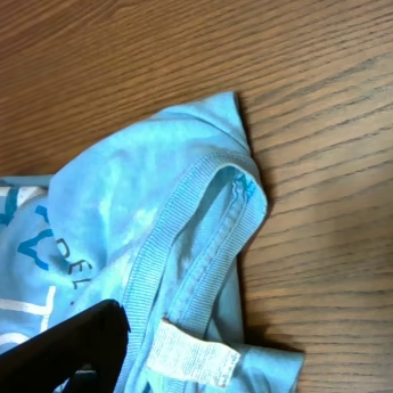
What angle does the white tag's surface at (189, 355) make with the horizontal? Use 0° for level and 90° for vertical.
15 deg.

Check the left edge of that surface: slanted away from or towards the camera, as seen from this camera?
Away from the camera.

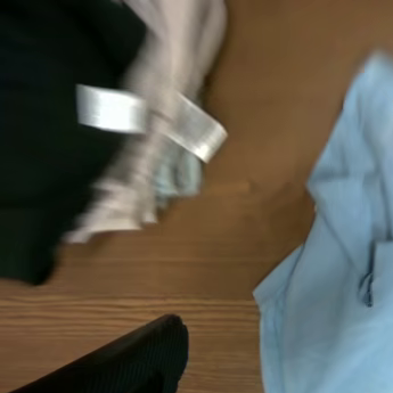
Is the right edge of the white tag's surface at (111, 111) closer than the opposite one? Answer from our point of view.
Yes.

